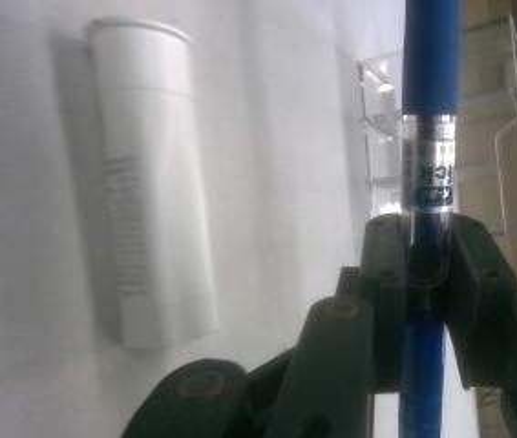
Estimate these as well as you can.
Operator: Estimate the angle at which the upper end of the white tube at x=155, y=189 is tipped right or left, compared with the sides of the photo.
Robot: left by 5 degrees
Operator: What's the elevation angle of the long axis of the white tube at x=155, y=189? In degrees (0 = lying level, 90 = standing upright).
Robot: 5 degrees
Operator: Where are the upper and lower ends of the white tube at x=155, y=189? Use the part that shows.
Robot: x=142, y=20 and x=169, y=346
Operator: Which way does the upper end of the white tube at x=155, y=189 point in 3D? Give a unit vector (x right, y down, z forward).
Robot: (-0.06, -1.00, -0.05)
